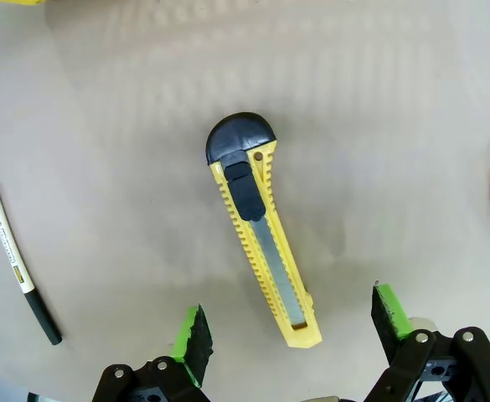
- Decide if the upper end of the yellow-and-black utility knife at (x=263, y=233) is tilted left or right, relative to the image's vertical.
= Left
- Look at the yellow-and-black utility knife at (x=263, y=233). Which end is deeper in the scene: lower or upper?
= Lower
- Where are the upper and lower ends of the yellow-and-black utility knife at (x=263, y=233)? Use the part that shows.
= (x=223, y=117) and (x=305, y=348)
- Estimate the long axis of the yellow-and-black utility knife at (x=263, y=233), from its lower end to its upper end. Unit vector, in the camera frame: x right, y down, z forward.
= [-0.33, -0.91, -0.24]
